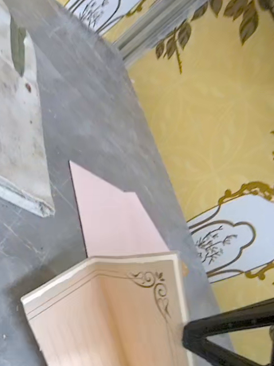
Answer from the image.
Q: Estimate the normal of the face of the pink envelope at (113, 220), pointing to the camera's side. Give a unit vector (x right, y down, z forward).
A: (0.81, -0.47, -0.36)
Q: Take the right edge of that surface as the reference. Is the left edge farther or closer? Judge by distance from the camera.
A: Closer.
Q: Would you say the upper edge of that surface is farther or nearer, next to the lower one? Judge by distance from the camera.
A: Farther.
